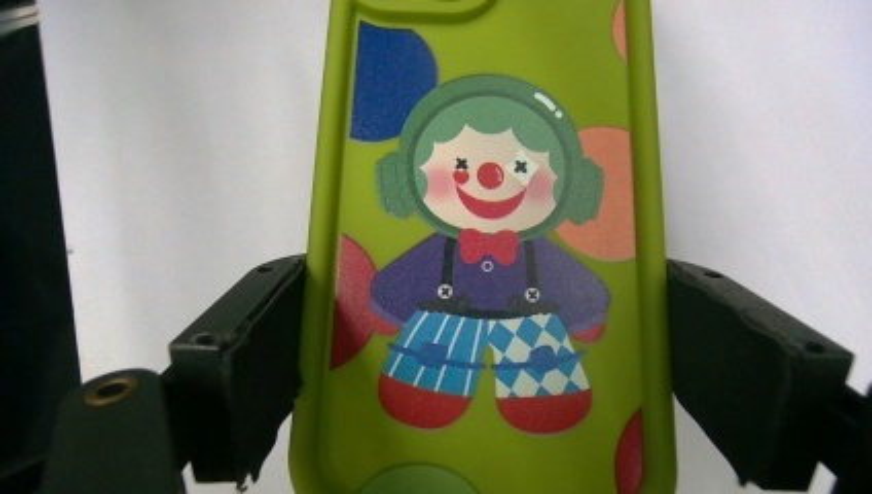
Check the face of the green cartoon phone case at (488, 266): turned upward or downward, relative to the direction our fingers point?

Up.

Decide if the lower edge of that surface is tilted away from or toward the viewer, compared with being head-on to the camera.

Toward.

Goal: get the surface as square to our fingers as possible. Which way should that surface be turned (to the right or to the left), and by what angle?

Turn it right by 1 degree.

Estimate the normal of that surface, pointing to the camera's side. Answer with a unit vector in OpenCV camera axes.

[-0.01, -0.20, -0.98]

